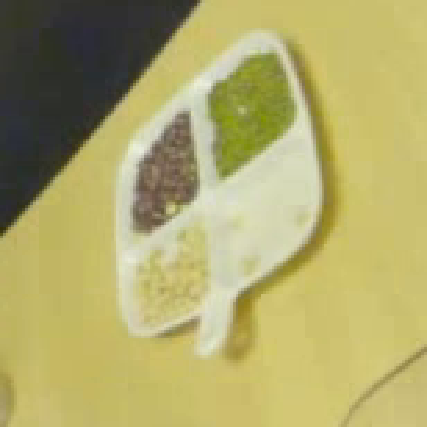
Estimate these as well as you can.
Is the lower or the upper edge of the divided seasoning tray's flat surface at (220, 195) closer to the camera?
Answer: lower
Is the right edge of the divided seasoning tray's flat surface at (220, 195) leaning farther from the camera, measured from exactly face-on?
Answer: no
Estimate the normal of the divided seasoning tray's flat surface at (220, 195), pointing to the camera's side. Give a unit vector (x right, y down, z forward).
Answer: [-0.74, -0.31, -0.60]
